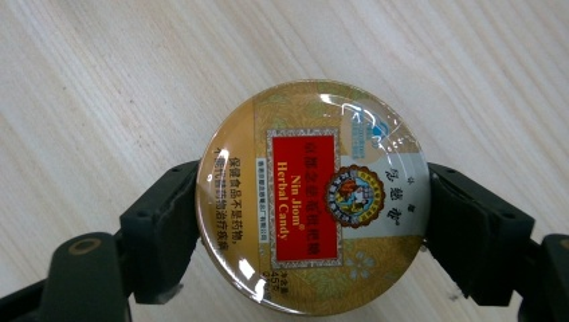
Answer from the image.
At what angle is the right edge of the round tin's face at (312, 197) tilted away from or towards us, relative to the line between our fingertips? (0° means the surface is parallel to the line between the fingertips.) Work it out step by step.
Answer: Normal (right, down, forward): (0.06, 0.03, -1.00)
Line between the fingertips: (1.00, 0.01, 0.01)
Result: away from us by 3°
